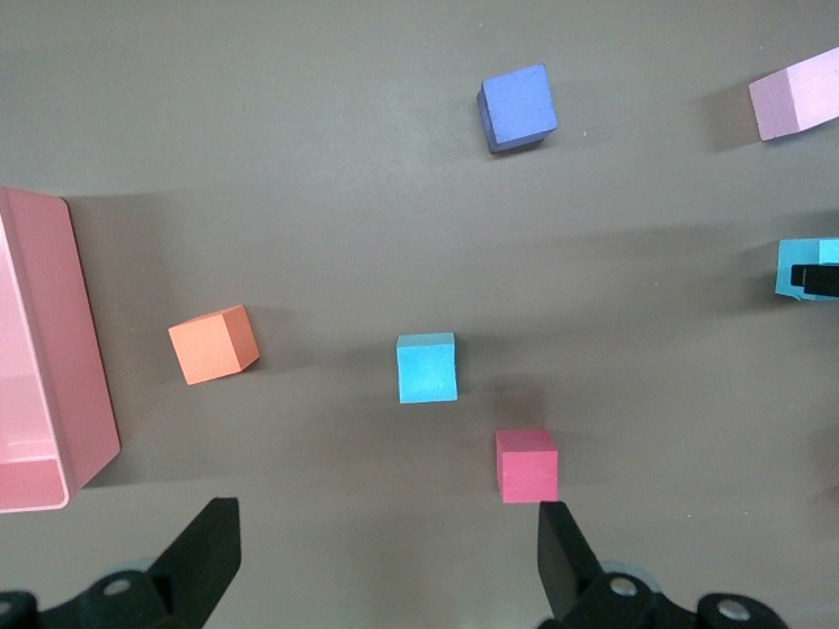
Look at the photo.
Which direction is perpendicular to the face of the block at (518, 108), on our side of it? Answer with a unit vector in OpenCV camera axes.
[-0.09, 0.22, -0.97]
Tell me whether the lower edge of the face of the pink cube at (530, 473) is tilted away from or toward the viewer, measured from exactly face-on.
Away.
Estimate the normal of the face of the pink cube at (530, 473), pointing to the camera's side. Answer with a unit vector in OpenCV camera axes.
[-0.01, 0.29, -0.96]
